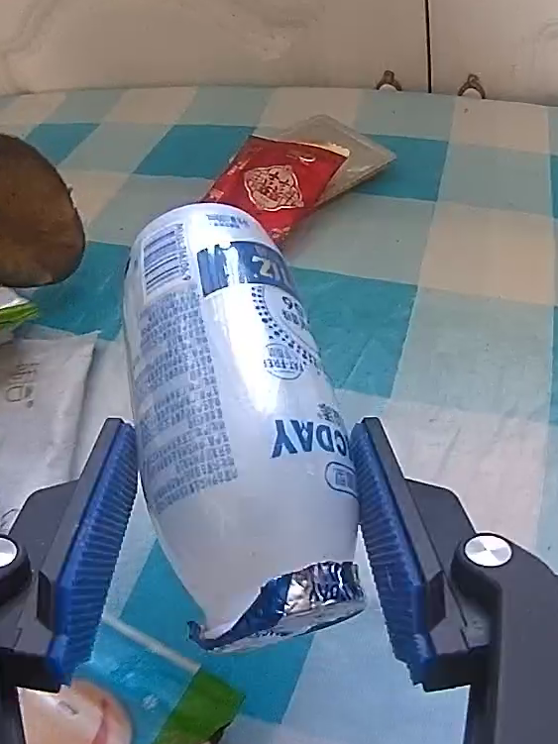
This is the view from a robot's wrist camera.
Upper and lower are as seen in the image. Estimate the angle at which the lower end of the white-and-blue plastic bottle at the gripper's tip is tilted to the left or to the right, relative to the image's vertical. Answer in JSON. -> {"direction": "right", "degrees": 12}
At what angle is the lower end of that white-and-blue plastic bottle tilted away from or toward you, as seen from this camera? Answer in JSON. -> {"direction": "toward", "degrees": 26}
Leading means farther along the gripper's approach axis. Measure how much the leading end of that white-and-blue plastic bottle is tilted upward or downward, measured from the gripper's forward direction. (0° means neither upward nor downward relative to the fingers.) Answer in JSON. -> {"direction": "up", "degrees": 39}
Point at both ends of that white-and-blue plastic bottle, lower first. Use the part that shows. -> (286, 643) and (195, 203)
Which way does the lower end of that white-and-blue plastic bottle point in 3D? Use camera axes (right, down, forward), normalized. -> (0.22, 0.87, -0.44)
